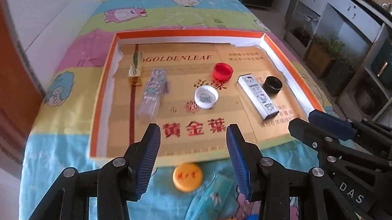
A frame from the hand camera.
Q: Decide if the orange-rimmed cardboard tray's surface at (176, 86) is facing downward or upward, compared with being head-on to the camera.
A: up
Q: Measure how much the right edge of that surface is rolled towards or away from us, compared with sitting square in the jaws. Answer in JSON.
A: {"direction": "away", "degrees": 6}
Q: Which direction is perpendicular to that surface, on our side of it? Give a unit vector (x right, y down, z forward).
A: (0.12, -0.58, -0.80)
